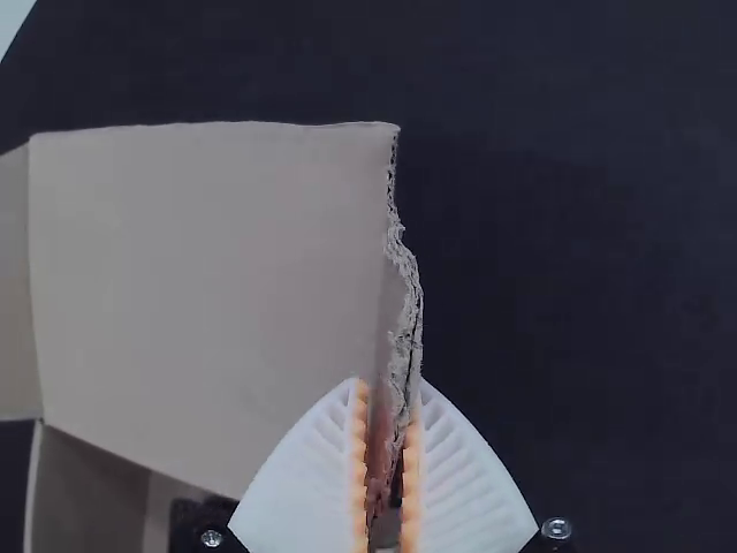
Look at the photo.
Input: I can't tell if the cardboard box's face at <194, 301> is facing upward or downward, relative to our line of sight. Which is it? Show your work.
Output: Normal (right, down, forward): (-0.39, 0.11, -0.92)
Result: down
